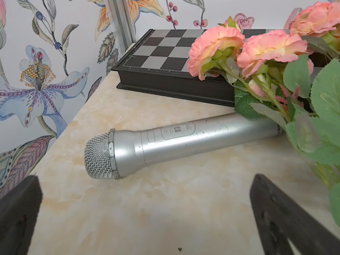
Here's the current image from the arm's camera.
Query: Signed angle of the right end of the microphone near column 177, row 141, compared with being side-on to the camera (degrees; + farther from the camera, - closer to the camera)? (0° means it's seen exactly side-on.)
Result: 10
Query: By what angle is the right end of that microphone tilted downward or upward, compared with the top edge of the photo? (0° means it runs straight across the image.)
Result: 12° up
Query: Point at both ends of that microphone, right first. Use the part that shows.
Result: column 277, row 119 and column 84, row 161
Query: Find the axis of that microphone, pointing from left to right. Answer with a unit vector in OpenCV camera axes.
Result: x=0.97, y=-0.20, z=0.13
